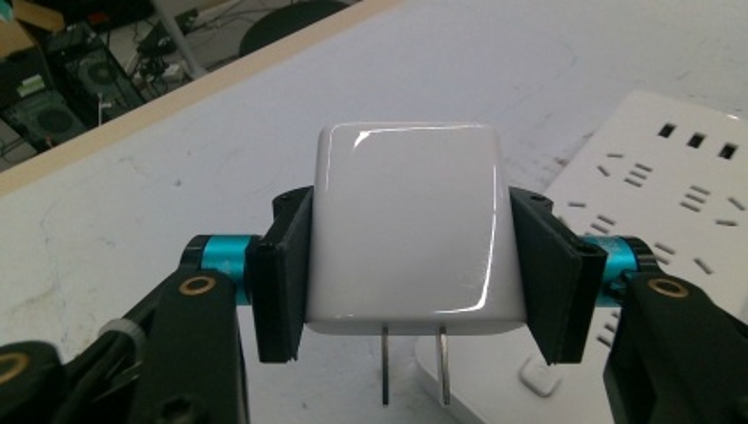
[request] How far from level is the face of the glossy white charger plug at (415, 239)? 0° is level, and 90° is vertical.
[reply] 18°.
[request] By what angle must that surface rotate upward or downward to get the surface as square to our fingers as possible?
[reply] Turn it downward by 40°.
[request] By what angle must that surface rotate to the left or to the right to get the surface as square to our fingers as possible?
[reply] Turn it to the right by 2°.
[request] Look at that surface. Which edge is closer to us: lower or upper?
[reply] The lower edge.
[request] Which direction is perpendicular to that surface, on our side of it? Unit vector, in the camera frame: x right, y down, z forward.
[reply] x=-0.02, y=-0.37, z=-0.93
